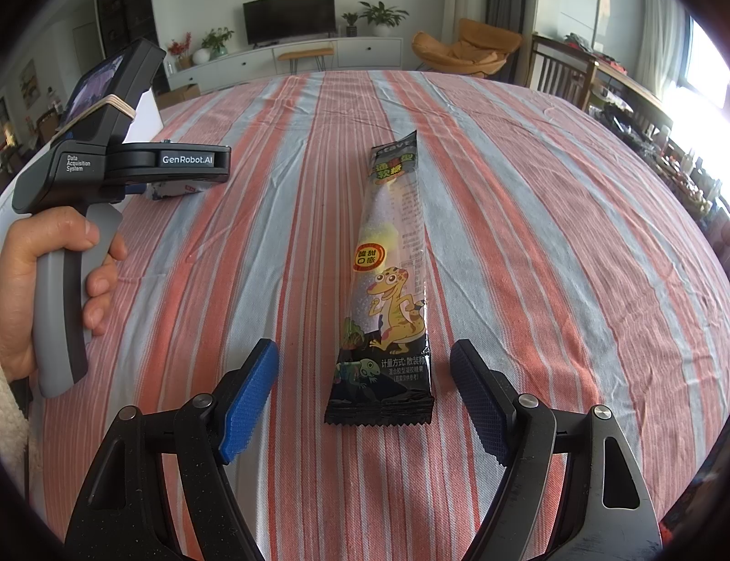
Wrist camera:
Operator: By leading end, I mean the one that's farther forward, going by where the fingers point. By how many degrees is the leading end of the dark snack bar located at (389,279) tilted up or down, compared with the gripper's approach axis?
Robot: Up by 37°
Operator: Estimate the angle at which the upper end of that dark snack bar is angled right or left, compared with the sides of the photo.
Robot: Right by 2°
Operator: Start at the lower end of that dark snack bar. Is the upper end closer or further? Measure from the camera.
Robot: Further
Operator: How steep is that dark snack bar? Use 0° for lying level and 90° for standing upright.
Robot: 0°
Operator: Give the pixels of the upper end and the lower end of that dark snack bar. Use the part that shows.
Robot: (392,130) and (380,428)
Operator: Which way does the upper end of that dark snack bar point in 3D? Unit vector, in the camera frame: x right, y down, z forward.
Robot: x=0.08, y=-0.80, z=0.59
